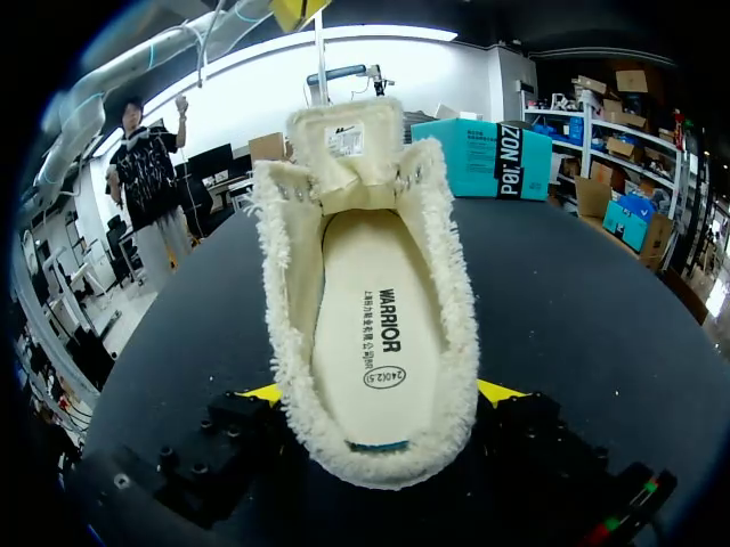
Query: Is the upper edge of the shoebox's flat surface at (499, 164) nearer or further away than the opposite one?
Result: Nearer
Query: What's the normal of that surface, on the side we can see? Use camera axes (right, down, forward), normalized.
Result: (0.04, 0.55, -0.84)
